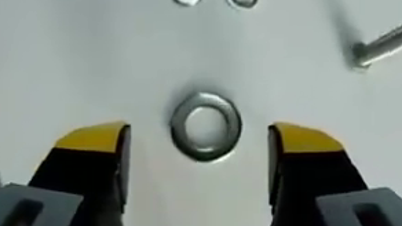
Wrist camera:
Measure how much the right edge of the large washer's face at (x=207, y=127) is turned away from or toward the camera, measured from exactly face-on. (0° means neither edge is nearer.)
Toward the camera by 2°.
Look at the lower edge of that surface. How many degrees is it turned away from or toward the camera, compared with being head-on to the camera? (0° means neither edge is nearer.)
Away from the camera by 3°.
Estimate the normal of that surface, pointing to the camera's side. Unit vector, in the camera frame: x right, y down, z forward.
[-0.05, 0.00, -1.00]
